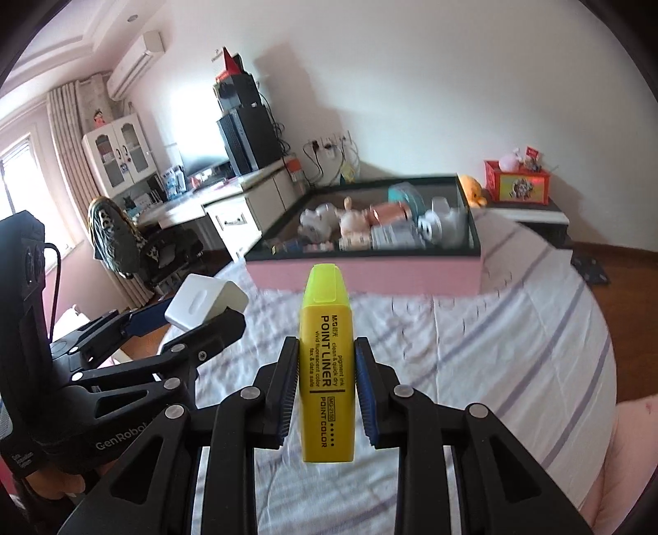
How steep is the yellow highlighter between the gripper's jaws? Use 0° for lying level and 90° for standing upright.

20°

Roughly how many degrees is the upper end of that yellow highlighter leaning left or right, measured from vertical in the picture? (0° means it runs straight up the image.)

1° left

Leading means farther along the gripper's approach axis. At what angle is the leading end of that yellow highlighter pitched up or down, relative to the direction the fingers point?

43° up

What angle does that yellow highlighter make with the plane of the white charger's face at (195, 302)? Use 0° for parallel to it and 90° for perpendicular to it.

3°

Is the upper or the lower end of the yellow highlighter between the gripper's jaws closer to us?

The lower end

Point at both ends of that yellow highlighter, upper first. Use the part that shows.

(324, 264) and (327, 462)

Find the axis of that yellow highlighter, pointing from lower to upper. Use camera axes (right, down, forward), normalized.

(-0.02, -0.81, 0.59)

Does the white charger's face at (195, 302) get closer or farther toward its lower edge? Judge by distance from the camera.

Closer

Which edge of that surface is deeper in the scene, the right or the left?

The left edge

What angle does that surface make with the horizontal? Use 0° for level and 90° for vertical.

17°

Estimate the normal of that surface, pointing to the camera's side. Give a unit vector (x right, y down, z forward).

(-0.36, -0.58, -0.73)

